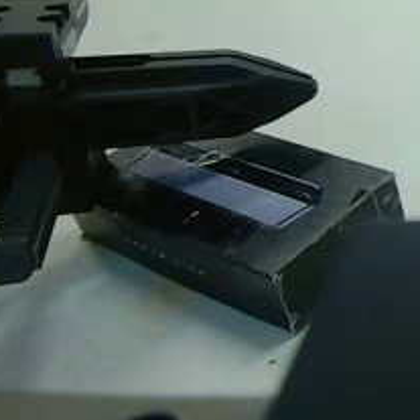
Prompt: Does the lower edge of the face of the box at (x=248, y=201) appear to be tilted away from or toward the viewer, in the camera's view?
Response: Toward the viewer

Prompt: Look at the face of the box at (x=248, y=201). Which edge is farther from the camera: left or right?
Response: The left edge

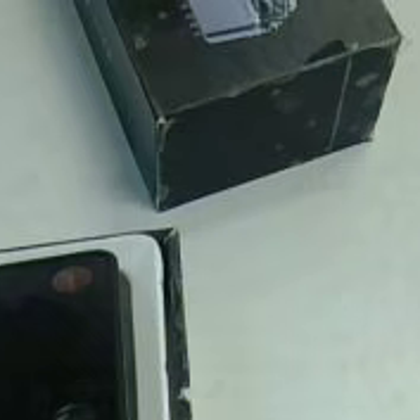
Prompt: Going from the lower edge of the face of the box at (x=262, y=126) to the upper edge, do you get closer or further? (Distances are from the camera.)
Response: Closer

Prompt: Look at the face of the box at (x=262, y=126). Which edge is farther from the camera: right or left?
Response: The right edge

